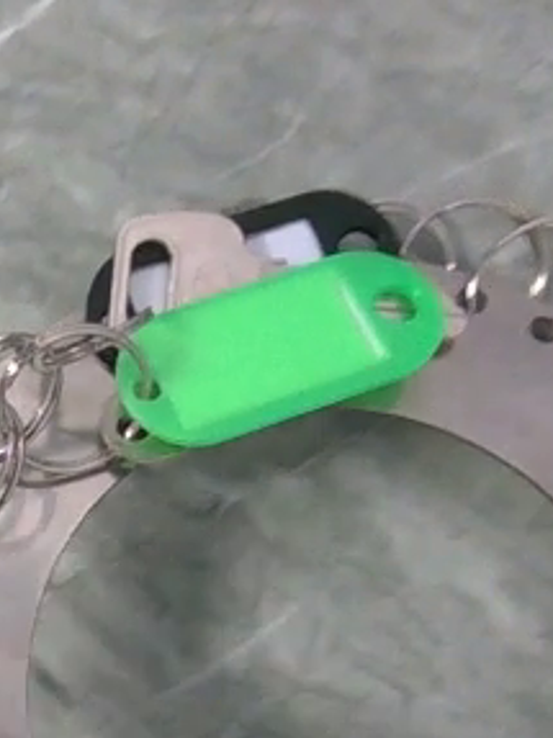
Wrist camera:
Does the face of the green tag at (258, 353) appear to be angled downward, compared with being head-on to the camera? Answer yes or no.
no
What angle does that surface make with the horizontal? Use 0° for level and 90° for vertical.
12 degrees
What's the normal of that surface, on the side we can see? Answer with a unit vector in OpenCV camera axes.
(0.13, -0.30, -0.94)
